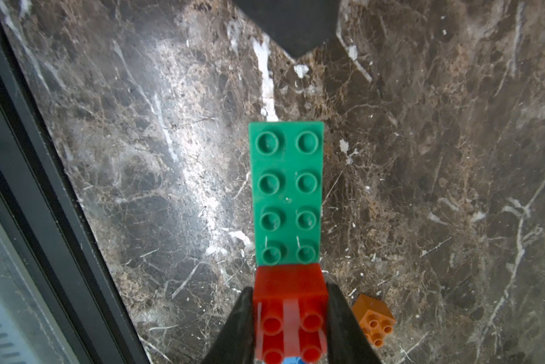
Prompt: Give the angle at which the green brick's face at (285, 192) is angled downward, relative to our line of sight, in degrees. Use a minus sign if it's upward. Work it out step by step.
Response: Normal (right, down, forward): (0.00, 0.25, -0.97)
Result: 17

